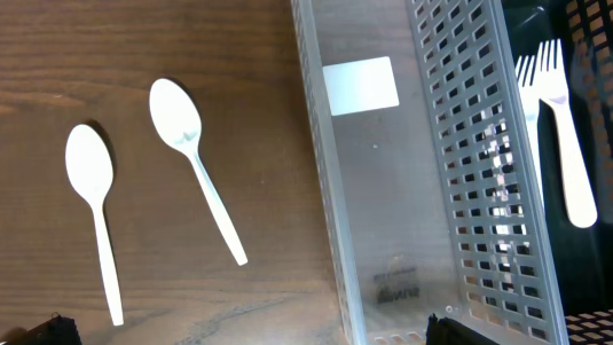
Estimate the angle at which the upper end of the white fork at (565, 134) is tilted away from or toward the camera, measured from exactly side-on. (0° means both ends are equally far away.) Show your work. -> Ends: upper (543, 42); lower (587, 227)
Axis, lower to upper (right, down, forward): x=-0.19, y=-0.97, z=0.12
Result: 4° away
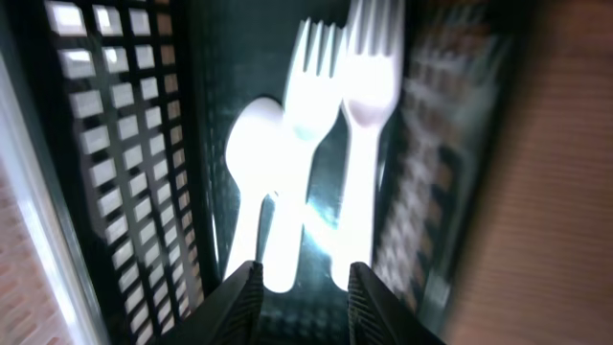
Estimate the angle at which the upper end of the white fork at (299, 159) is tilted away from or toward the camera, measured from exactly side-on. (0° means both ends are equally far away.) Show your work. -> Ends: upper (323, 22); lower (275, 292)
Axis, lower to upper (right, down, forward): x=0.17, y=-0.88, z=-0.45
Result: 30° toward
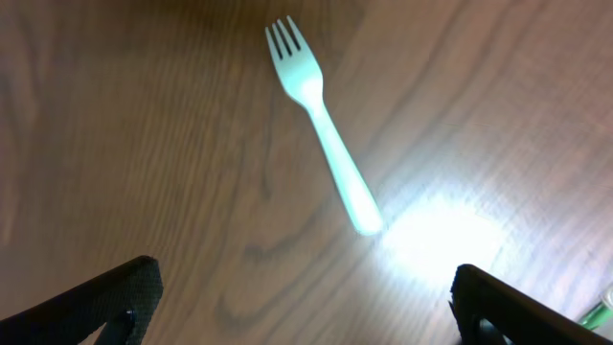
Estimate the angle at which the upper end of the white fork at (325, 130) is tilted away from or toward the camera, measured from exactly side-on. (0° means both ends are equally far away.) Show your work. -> Ends: upper (275, 21); lower (373, 234)
Axis, lower to upper (right, down, forward): x=-0.43, y=-0.83, z=-0.37
Result: 18° toward
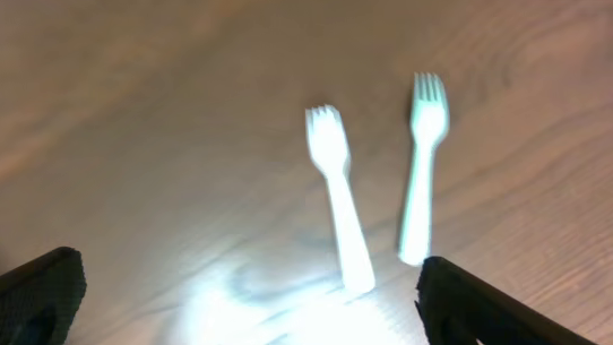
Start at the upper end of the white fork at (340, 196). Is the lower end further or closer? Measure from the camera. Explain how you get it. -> Ends: lower (363, 293); upper (318, 107)
Axis, upper to lower (right, down, forward): x=0.23, y=0.95, z=0.21
Result: further
